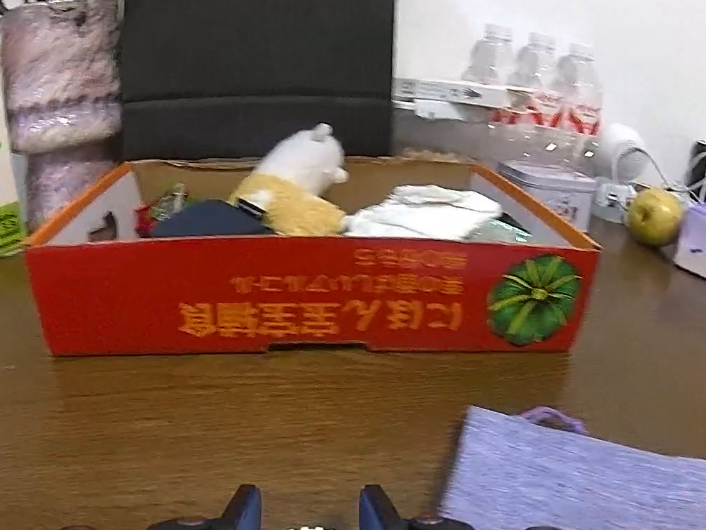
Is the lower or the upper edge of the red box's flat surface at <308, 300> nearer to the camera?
Upper.
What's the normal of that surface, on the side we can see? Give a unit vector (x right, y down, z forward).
(0.12, 0.42, -0.90)
